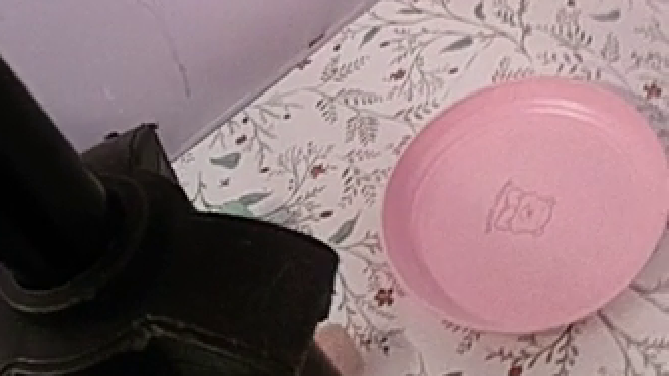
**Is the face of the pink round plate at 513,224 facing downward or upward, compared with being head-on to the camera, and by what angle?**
33 deg up

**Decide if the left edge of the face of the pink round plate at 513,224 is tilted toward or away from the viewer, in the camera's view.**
away

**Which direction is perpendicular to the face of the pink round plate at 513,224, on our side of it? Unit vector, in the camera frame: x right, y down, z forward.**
x=-0.36, y=-0.58, z=-0.73

